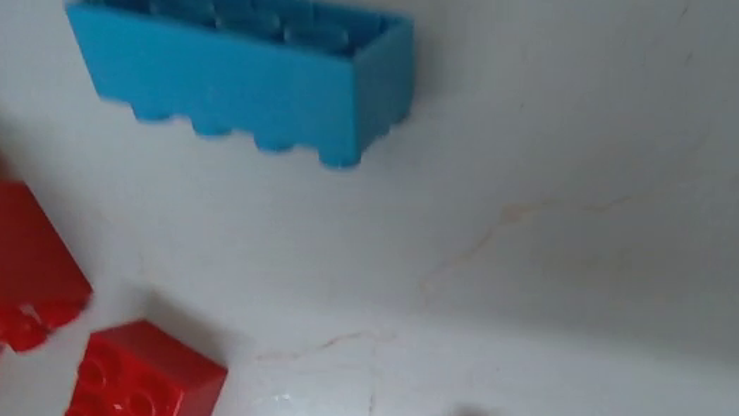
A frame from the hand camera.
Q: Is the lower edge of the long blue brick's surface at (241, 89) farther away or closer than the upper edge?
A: Farther away
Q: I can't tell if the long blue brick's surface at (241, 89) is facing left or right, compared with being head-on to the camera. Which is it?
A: Left
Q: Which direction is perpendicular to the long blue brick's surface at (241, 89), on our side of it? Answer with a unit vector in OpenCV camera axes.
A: x=-0.42, y=0.45, z=-0.79
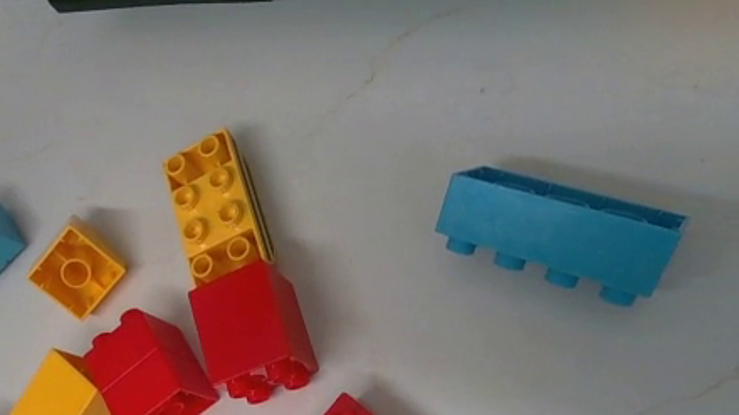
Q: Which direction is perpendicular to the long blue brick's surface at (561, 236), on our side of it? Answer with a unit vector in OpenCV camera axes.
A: x=-0.42, y=0.08, z=-0.91
